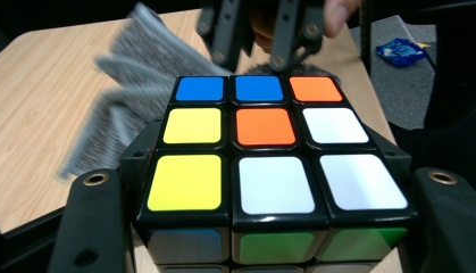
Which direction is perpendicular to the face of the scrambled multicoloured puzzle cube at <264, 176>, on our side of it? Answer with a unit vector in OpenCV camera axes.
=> [0.01, -0.70, -0.71]
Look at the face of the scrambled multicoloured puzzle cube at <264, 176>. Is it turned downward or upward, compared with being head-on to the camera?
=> Up
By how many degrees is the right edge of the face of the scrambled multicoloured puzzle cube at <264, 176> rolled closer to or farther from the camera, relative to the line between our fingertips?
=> 0°
